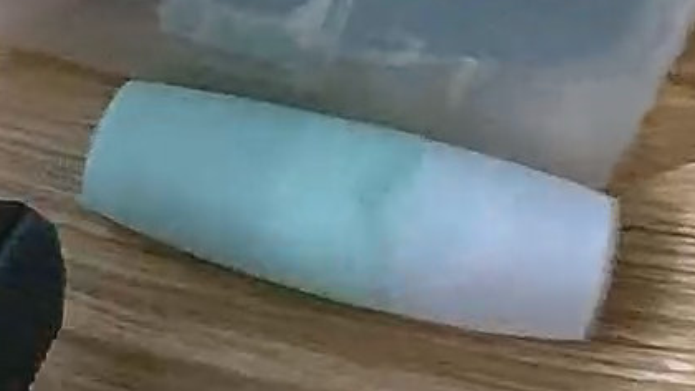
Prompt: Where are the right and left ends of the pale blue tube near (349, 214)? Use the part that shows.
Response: (610, 278) and (91, 137)

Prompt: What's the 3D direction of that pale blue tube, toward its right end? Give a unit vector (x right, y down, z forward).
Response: x=0.95, y=0.25, z=-0.20

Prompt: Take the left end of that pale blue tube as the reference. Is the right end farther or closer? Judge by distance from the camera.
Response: Closer.

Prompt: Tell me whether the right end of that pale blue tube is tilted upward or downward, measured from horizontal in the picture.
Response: Down.

